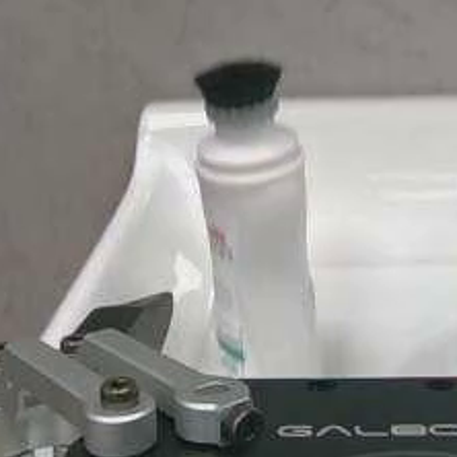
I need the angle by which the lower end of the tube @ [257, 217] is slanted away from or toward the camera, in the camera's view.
away from the camera by 22°

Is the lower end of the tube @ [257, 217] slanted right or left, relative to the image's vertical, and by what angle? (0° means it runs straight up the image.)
right by 7°

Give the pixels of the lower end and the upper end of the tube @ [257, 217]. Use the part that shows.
[276, 379] and [239, 60]

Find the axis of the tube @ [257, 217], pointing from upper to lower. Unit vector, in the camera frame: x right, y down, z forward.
(0.12, 0.92, 0.38)

